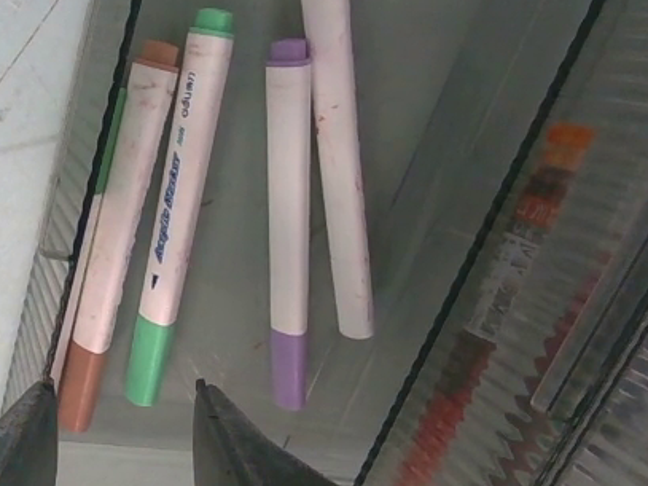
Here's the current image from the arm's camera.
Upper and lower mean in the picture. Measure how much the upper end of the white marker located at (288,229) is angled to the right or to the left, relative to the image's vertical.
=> 0 degrees
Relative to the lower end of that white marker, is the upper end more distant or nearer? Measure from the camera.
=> nearer
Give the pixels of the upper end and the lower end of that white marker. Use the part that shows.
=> (289,39) and (287,408)
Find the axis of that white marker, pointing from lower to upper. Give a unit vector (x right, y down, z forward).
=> [0.01, -0.94, -0.33]
